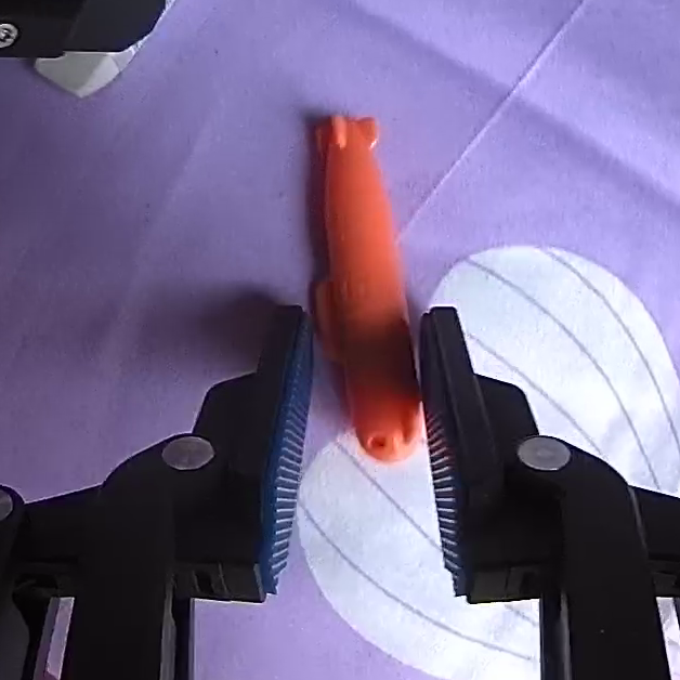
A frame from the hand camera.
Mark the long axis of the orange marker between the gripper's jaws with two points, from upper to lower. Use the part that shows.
[340, 115] and [391, 462]

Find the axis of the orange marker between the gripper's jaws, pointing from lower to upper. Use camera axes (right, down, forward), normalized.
[-0.13, -0.99, 0.08]

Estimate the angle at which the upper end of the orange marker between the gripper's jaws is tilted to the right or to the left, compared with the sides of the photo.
8 deg left

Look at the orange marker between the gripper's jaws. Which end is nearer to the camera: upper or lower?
lower

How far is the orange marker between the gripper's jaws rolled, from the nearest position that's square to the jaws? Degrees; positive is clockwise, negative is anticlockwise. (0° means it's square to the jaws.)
-10

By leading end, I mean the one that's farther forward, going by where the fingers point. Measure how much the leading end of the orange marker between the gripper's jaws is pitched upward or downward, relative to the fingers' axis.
55 deg up

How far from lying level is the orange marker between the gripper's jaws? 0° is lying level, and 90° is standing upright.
2 deg

